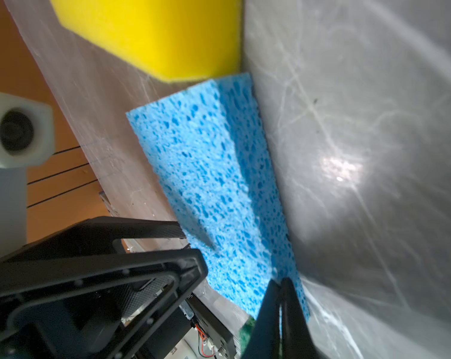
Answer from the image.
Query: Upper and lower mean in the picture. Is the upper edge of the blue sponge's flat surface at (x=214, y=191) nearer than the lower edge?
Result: Yes
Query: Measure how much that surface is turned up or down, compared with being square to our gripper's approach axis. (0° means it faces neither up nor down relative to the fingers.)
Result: Down by 5°
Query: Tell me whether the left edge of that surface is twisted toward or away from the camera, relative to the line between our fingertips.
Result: Away from the camera
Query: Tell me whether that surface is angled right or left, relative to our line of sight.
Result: Left
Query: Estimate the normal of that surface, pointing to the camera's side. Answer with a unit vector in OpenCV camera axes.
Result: [-0.72, 0.46, -0.52]
